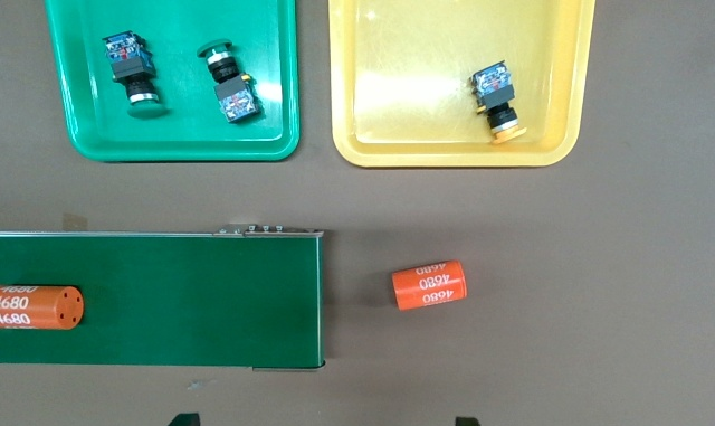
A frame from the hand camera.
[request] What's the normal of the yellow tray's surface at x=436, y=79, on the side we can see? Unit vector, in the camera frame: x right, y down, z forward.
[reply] x=-0.02, y=0.15, z=-0.99
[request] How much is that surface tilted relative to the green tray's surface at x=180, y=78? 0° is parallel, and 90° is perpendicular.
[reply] 1°
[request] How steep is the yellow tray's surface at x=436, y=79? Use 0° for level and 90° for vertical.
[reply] 0°
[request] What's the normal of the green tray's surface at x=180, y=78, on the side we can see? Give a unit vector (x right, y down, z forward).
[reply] x=-0.01, y=0.12, z=-0.99
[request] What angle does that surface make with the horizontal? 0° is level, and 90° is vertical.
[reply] 1°
